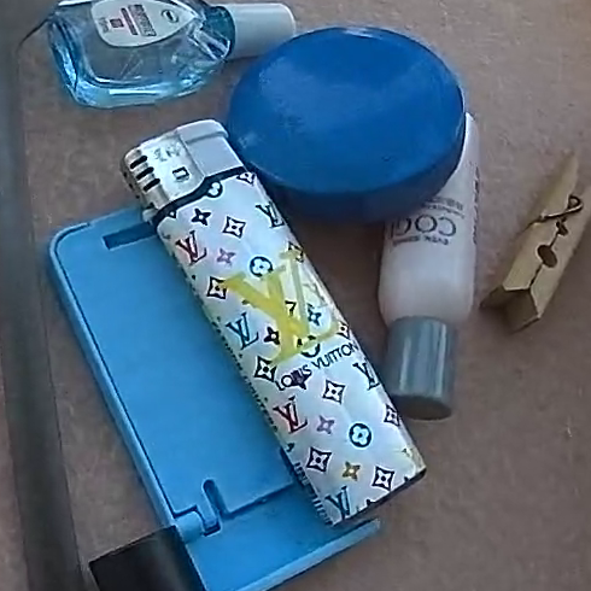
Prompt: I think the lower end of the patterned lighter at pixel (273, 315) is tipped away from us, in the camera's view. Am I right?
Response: no

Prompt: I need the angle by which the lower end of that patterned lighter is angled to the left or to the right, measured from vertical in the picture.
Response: to the right by 30 deg

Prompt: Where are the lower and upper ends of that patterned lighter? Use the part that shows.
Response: (378, 504) and (161, 131)

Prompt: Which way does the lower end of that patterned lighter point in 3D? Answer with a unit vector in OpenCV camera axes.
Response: (0.49, 0.85, -0.19)

